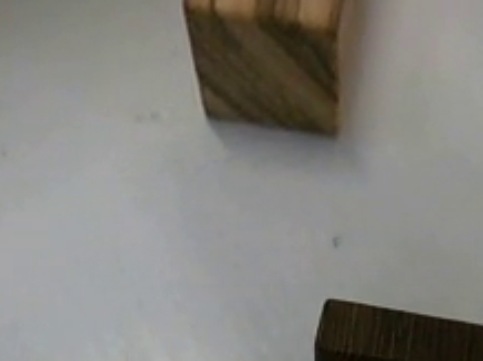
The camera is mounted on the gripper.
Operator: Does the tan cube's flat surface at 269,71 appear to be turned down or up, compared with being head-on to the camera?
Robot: Down
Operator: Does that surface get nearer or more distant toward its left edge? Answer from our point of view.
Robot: More distant
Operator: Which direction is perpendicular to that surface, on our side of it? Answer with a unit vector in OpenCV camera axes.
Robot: x=-0.22, y=0.78, z=-0.59
